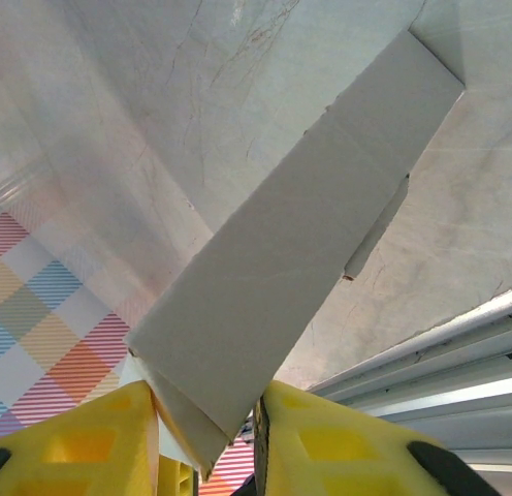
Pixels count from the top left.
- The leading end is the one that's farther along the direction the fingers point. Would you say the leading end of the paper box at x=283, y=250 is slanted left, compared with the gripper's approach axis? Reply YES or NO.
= NO
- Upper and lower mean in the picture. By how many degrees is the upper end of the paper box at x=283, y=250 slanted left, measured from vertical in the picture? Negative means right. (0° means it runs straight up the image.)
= -36
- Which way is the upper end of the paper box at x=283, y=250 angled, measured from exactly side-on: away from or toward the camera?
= away from the camera
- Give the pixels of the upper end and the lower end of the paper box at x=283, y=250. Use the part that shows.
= x=433, y=46 and x=150, y=430
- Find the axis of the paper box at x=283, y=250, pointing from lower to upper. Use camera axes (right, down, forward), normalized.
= (0.55, -0.71, 0.44)
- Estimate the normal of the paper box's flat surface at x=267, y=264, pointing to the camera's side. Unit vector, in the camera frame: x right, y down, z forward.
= (0.35, -0.28, -0.89)
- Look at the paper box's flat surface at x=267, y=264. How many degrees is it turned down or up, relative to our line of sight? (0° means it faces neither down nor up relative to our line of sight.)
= 16 degrees up
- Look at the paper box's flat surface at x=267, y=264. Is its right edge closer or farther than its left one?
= farther
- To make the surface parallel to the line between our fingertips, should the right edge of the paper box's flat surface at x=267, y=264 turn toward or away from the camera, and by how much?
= turn it 14 degrees toward the camera
